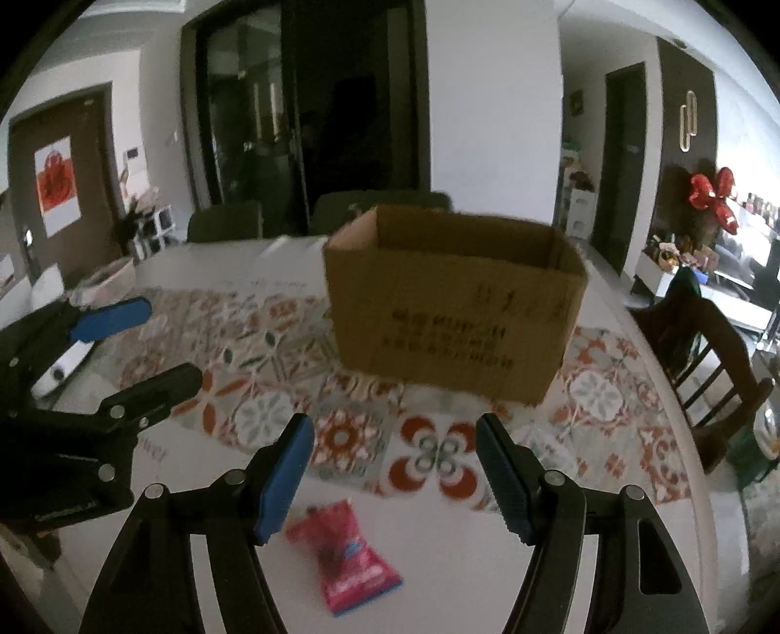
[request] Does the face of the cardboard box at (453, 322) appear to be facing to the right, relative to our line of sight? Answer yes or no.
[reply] no
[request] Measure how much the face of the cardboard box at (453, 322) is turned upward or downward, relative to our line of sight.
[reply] 35 deg downward
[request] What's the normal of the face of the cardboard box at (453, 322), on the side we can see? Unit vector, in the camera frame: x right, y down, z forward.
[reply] (-0.33, 0.56, -0.76)
